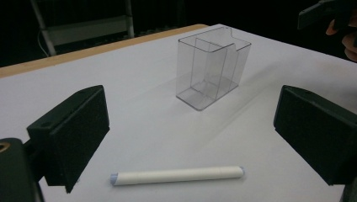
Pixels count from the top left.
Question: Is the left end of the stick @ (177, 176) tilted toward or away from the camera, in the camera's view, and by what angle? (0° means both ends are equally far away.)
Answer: 5 degrees toward

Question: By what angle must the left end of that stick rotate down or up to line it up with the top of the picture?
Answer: turn it 4 degrees up

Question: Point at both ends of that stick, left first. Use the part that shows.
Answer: (110, 180) and (244, 171)

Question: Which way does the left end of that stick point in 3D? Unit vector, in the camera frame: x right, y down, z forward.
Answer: [-1.00, 0.03, -0.09]

